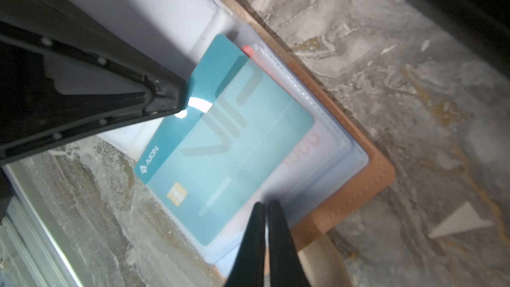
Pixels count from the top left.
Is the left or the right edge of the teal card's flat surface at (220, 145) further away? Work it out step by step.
Normal (right, down, forward): x=-0.31, y=0.30, z=-0.90
Result: The left edge
